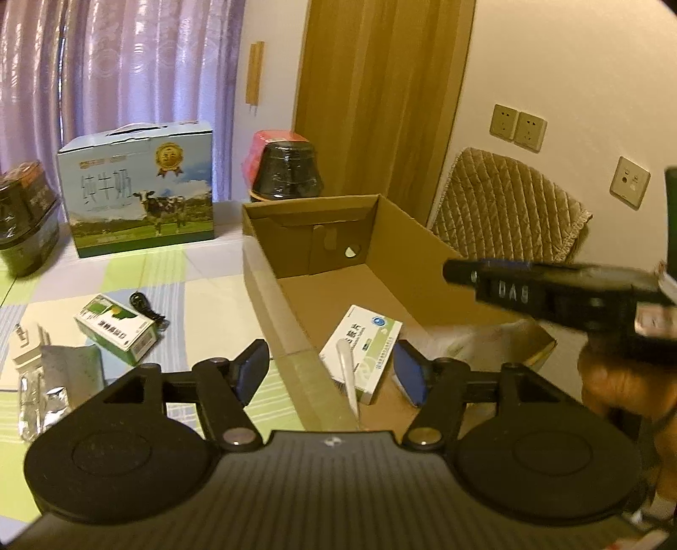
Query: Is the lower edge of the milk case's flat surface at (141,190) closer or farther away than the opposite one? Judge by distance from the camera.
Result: farther away
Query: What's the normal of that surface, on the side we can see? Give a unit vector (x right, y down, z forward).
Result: [0.42, 0.58, -0.70]
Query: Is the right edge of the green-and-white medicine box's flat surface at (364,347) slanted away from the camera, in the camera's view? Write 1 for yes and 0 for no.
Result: 1
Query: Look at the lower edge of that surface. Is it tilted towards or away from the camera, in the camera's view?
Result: towards
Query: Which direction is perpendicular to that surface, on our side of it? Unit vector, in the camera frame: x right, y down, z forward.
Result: [0.14, -0.79, -0.60]
